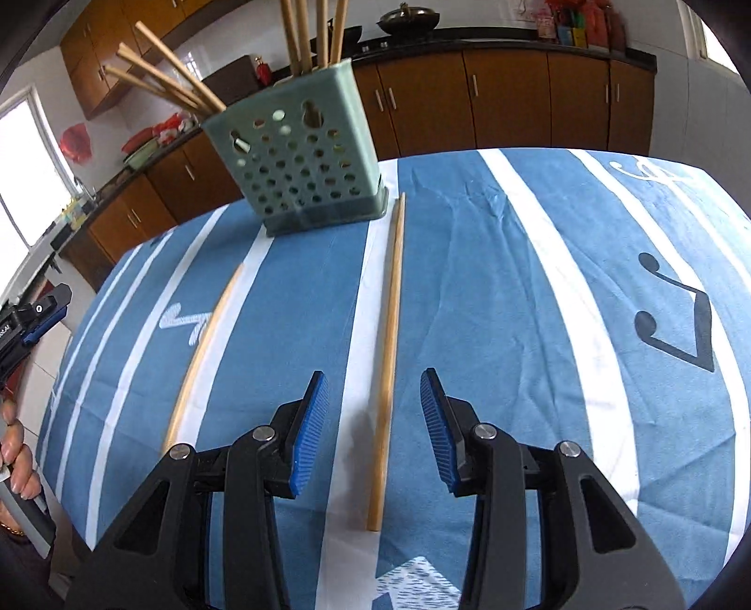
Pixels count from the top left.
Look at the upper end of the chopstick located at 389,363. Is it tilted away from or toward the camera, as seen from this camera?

Away.

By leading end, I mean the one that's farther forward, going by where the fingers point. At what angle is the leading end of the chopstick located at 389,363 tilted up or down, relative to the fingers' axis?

Up by 38°.

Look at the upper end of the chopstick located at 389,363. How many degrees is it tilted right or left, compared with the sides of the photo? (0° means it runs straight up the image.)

Right by 5°.

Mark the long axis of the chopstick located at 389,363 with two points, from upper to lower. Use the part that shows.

401,192 and 372,531

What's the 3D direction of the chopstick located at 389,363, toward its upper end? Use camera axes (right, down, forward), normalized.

x=0.10, y=-0.79, z=0.61

